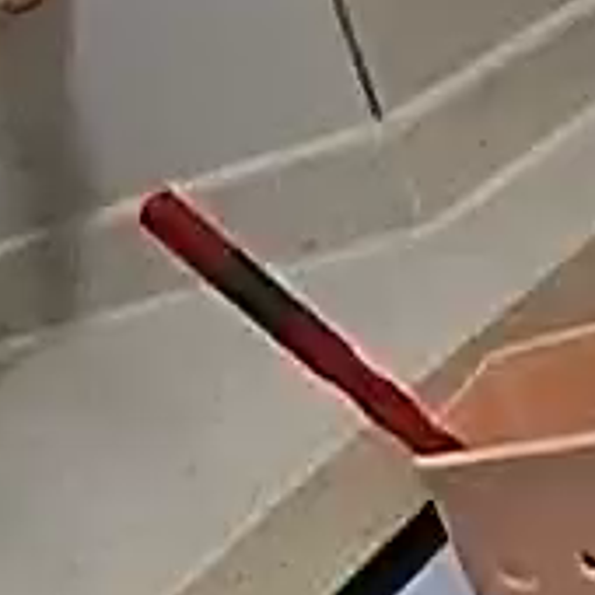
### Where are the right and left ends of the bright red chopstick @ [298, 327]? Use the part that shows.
[451, 455] and [146, 199]

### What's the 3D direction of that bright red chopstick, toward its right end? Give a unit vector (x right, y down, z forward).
(0.75, 0.62, 0.23)

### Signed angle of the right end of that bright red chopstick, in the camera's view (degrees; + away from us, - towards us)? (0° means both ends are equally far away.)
14

